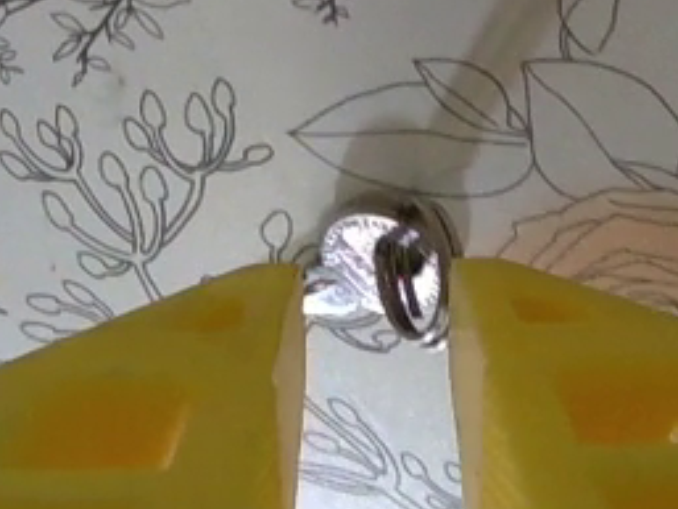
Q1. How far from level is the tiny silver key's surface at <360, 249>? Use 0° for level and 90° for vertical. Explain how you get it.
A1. Normal (right, down, forward): [-0.36, 0.60, -0.71]
Up: [-0.30, 0.62, -0.73]
Result: 4 degrees

